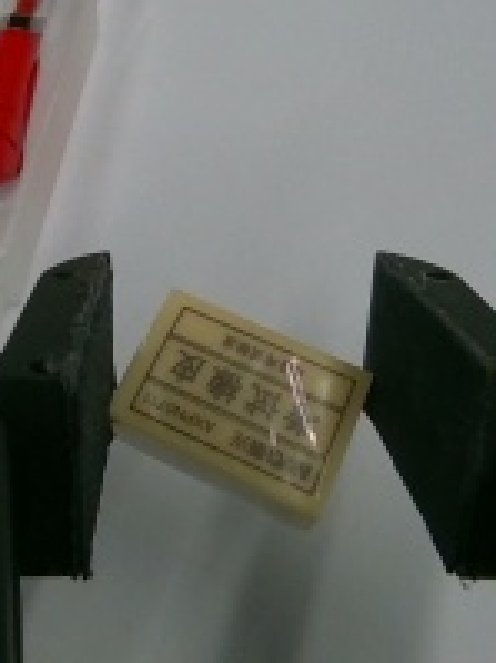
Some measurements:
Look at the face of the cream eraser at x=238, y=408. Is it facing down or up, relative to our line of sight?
up
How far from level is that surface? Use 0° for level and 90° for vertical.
7 degrees
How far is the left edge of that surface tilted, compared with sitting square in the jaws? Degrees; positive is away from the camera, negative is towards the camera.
3
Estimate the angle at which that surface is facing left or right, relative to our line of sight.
1 degree right
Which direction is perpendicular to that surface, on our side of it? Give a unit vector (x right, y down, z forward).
[0.04, -0.32, -0.95]
